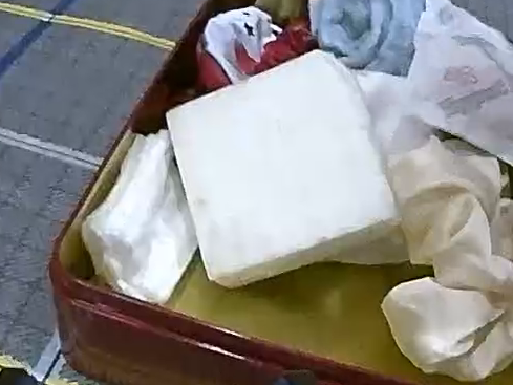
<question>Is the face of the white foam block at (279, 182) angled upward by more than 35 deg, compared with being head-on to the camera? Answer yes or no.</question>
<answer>No.</answer>
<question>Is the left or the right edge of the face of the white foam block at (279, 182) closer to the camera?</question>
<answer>Right.</answer>
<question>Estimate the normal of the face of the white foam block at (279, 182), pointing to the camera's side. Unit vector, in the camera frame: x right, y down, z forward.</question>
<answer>[-0.26, -0.26, -0.93]</answer>
